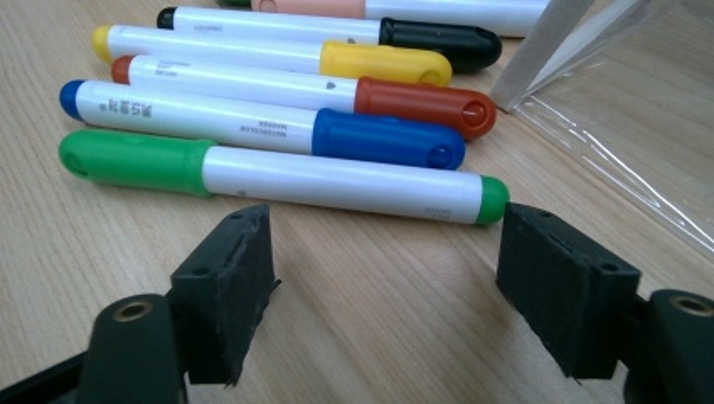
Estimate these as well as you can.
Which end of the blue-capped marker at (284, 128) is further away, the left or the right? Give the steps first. Ends: right (464, 152); left (59, 99)
Axis, left to right (right, down, forward): [0.99, 0.15, -0.09]
Result: Left.
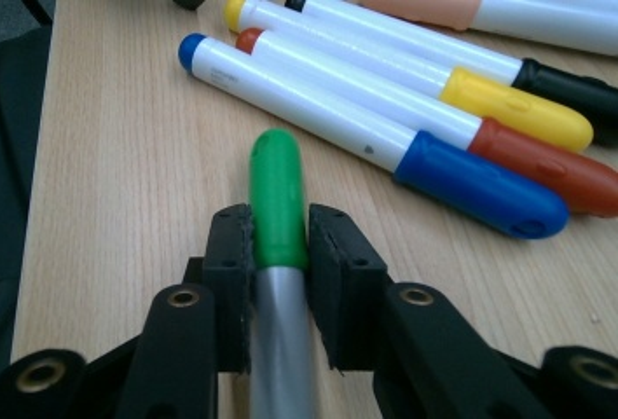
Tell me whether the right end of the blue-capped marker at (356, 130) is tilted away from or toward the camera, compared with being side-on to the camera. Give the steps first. Ends: right (562, 228); left (180, 47)
Axis, left to right (right, down, forward): [0.86, 0.49, -0.14]
Result: Toward.
